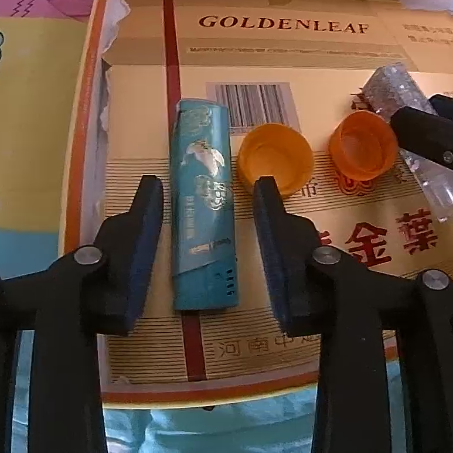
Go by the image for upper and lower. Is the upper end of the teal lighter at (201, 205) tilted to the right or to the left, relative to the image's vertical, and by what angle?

To the left by 2 deg

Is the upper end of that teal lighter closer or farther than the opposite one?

Farther

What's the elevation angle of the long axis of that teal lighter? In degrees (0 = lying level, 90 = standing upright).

5 deg

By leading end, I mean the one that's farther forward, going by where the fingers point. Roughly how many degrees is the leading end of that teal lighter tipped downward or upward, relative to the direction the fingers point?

Upward by 39 deg

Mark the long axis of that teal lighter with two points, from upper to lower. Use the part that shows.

(198, 99) and (205, 311)

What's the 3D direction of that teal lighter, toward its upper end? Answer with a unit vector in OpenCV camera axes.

x=-0.06, y=-0.97, z=0.25

